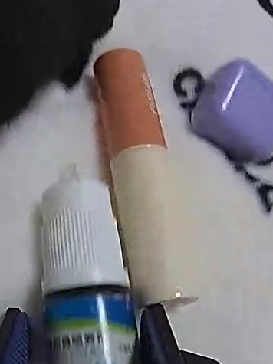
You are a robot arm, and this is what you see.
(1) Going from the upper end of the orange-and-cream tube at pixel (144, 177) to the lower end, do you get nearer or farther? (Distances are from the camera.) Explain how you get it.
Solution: Ends: lower (170, 305); upper (114, 49)
Axis, upper to lower (right, down, forward): x=0.19, y=0.90, z=-0.39
Result: Nearer
